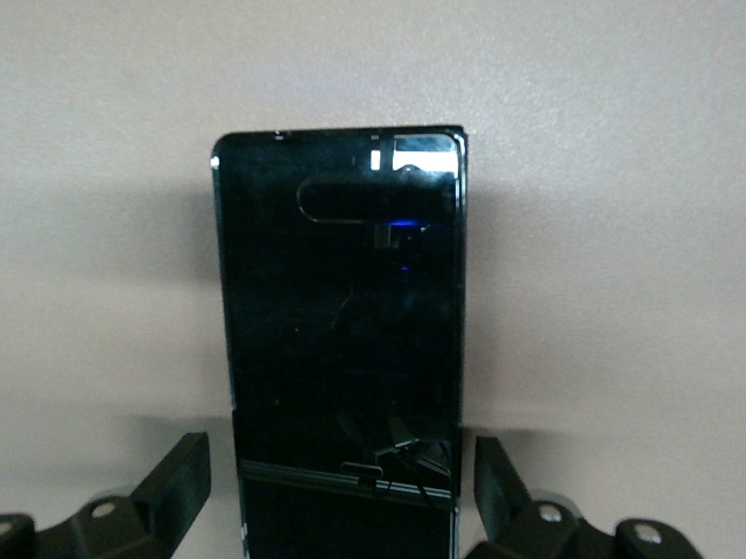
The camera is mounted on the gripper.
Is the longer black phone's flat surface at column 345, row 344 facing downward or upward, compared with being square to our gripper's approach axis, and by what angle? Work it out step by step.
Normal (right, down, forward): x=-0.13, y=0.20, z=-0.97
Fingers: x=0.00, y=-0.11, z=0.99
Result: Down by 5 degrees
